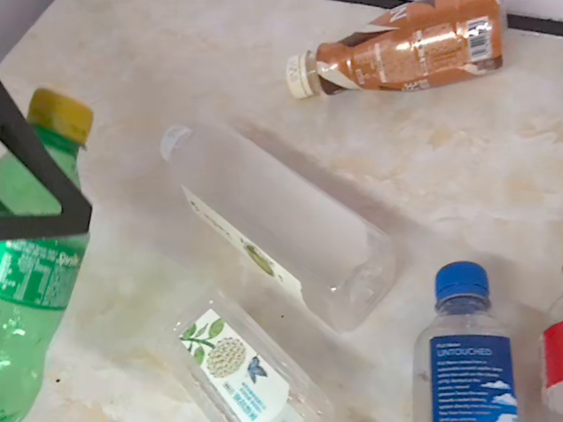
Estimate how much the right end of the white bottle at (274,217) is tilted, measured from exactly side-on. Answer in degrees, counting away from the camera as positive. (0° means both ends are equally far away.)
-34
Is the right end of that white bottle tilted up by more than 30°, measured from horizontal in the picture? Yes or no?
No
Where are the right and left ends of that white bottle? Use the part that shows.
(379,301) and (167,131)
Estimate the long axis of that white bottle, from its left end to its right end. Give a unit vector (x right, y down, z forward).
[0.68, 0.50, -0.53]
